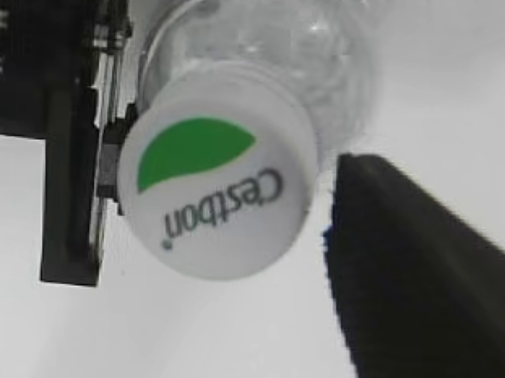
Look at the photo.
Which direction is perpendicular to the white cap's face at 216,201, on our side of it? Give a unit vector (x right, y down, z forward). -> [-0.08, 0.32, -0.94]
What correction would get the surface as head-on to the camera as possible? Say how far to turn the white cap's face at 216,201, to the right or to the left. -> Turn it right by 8 degrees
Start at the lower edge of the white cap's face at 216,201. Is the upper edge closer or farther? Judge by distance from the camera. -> Closer
